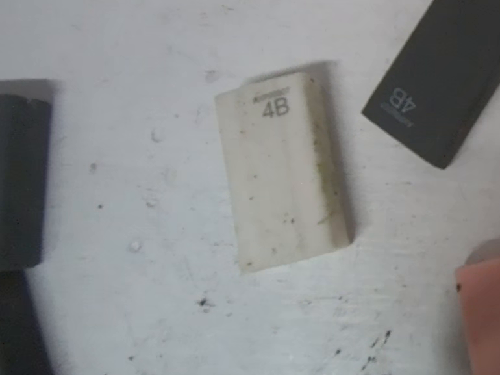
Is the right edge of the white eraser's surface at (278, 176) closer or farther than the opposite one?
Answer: closer
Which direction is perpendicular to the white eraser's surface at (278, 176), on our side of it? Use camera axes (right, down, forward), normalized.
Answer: [-0.58, -0.04, -0.81]
